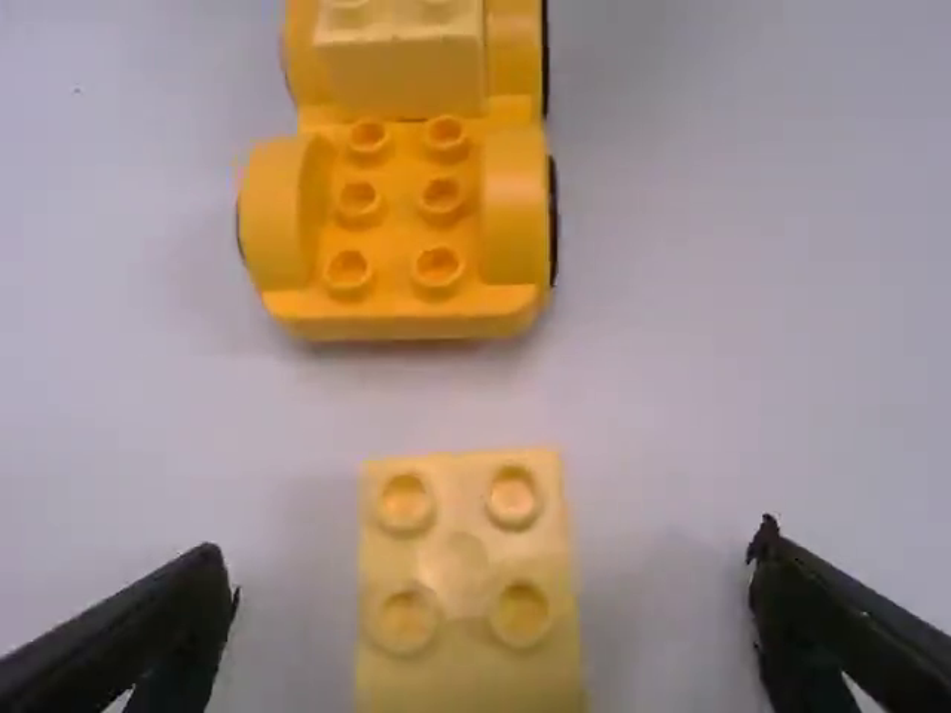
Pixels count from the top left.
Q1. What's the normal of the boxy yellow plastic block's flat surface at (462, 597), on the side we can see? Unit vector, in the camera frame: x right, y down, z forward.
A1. x=-0.02, y=-0.41, z=-0.91

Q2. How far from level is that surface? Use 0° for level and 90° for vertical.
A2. 3 deg

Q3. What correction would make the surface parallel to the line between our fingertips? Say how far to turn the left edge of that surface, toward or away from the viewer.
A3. 0 deg

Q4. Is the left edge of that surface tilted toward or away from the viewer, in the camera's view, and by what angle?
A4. away by 2 deg

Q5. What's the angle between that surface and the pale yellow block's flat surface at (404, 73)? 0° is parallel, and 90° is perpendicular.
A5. 86 deg

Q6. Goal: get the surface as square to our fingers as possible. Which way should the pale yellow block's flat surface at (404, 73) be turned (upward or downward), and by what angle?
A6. turn it up by 36 deg

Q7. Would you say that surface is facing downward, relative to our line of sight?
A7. yes

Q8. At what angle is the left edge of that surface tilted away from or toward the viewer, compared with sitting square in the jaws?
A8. away by 2 deg

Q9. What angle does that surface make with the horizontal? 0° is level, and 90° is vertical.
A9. 87 deg

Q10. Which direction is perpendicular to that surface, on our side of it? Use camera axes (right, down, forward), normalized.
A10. x=-0.04, y=0.88, z=-0.47

